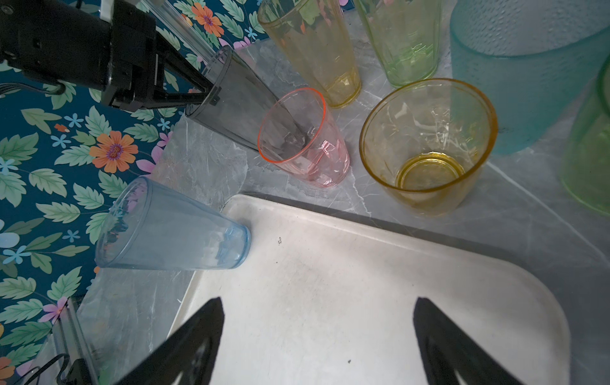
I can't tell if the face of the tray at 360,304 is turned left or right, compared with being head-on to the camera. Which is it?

left

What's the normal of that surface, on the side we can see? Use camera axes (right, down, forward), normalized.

(-0.53, -0.36, -0.76)

